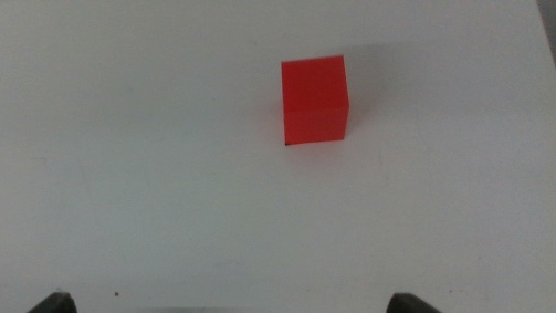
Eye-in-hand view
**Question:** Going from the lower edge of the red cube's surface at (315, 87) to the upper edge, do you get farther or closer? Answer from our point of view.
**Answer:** farther

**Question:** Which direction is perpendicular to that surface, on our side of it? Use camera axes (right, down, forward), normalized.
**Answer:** [-0.02, -0.43, -0.90]

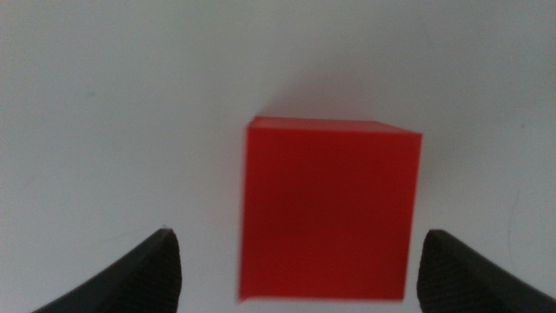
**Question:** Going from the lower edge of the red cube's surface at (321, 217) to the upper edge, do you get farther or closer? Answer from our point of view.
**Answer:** closer

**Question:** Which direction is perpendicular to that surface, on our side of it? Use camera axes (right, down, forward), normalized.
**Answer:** [0.03, 0.16, -0.99]

